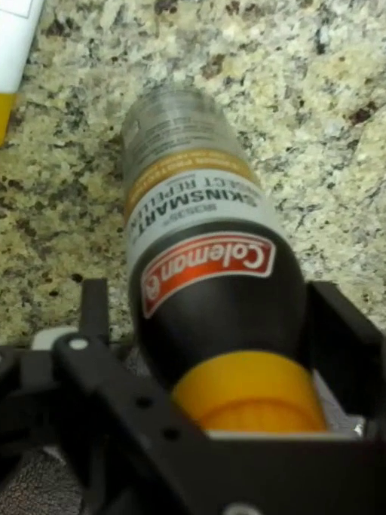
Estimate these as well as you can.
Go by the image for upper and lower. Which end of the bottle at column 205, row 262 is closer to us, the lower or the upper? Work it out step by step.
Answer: Ends: upper column 166, row 87; lower column 246, row 444
Axis, lower to upper (right, down, forward): x=-0.13, y=-0.68, z=0.72
Result: Lower
